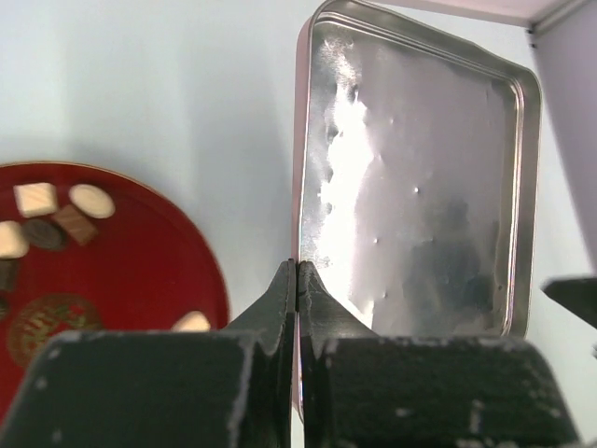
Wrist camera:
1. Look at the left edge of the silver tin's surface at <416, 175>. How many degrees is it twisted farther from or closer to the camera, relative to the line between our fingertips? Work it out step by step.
Normal (right, down, forward): (0.38, -0.03, -0.92)
Line between the fingertips: (1.00, -0.01, -0.01)
Result: 23 degrees closer to the camera
